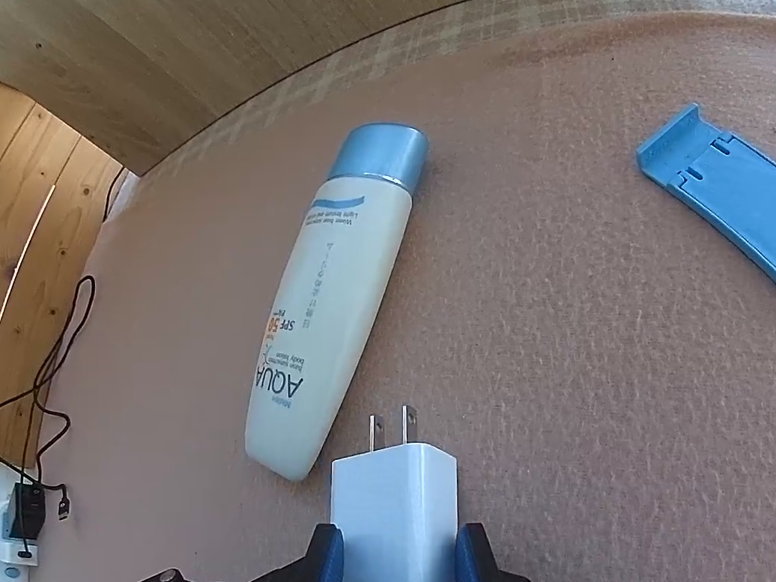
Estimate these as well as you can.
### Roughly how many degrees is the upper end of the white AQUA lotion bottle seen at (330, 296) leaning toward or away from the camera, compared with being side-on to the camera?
12 degrees away

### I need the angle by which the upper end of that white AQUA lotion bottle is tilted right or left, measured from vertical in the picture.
19 degrees right

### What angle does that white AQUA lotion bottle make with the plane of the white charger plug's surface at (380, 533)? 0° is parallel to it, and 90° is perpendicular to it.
3 degrees

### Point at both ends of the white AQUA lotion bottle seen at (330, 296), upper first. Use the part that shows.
(396, 121) and (275, 475)

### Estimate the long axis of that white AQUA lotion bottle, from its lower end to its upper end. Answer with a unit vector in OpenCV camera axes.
x=0.30, y=-0.93, z=0.23

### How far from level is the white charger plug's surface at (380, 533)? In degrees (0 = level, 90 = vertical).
0 degrees

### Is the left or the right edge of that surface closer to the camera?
right

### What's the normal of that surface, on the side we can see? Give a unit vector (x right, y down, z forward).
x=-0.56, y=-0.41, z=-0.72

